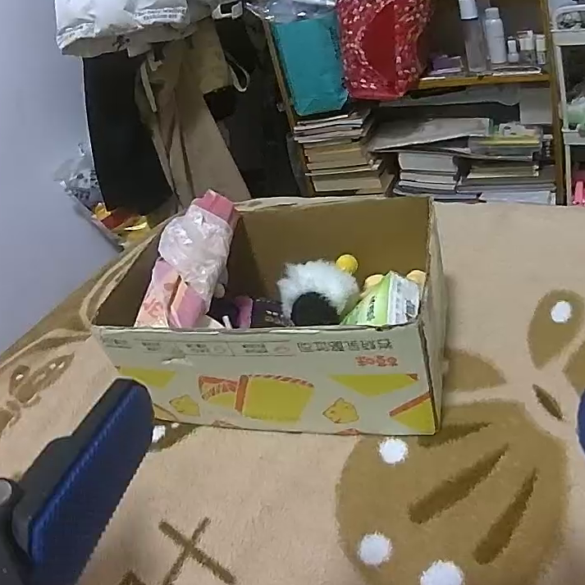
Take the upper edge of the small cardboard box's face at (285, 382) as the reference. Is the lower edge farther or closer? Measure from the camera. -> Farther.
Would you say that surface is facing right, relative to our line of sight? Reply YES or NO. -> NO
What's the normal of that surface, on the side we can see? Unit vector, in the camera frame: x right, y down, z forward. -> x=-0.25, y=0.66, z=-0.71
